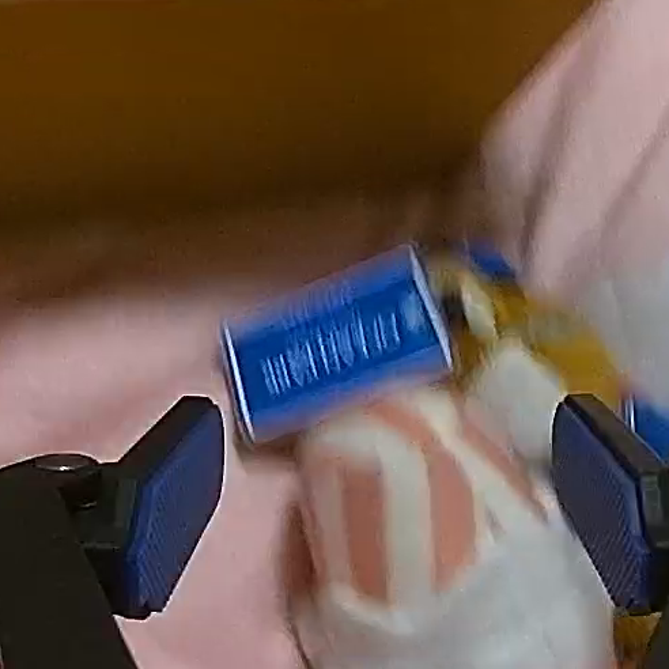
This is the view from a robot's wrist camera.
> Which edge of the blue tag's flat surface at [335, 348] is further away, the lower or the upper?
Upper
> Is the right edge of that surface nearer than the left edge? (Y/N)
Y
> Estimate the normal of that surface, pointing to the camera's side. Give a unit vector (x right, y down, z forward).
[-0.31, -0.53, -0.79]
